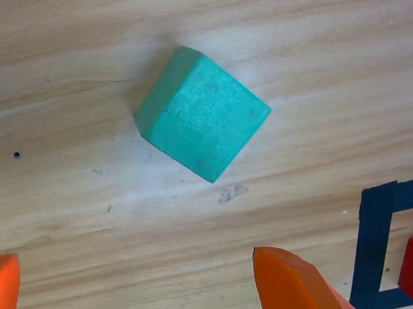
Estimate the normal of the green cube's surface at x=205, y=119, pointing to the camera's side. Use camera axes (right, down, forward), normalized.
[0.25, 0.30, -0.92]
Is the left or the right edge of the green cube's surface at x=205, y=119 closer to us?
left
